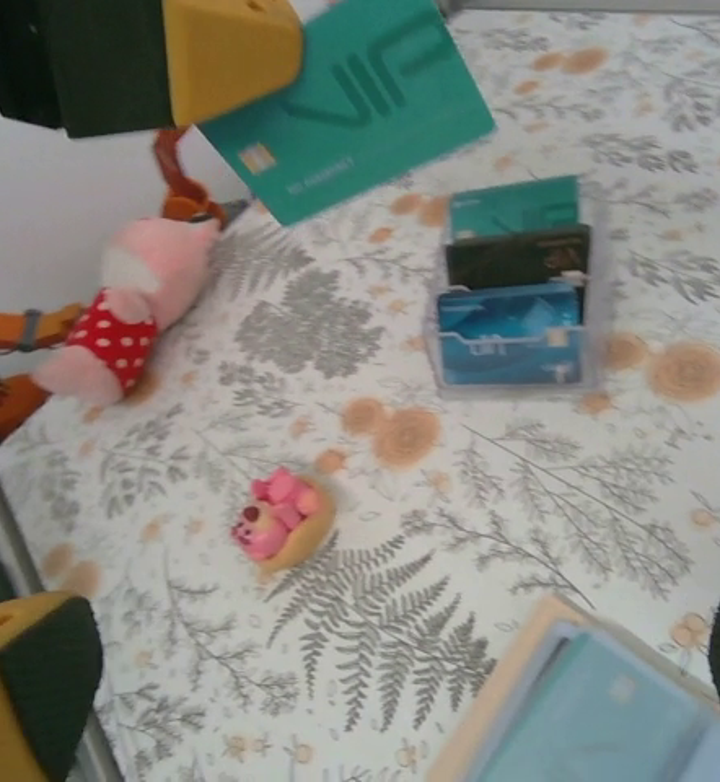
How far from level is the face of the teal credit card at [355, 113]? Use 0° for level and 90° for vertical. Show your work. Normal (right, down, forward): [-0.11, 0.78, -0.62]
Up: [-0.45, -0.56, -0.70]
Result: 87°
